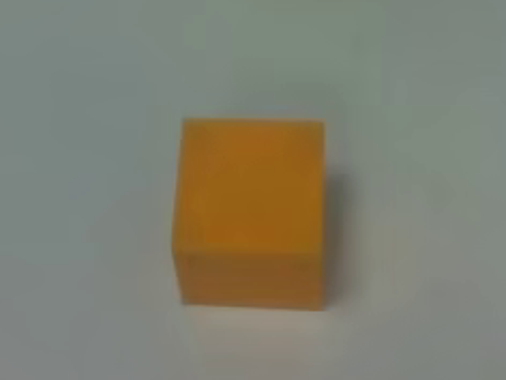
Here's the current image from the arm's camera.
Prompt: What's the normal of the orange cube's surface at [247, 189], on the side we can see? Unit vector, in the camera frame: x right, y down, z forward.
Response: x=-0.06, y=-0.45, z=-0.89

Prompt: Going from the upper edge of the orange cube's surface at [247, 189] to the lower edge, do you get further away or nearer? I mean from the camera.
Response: nearer

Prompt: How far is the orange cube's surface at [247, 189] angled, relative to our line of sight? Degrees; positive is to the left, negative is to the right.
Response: 4

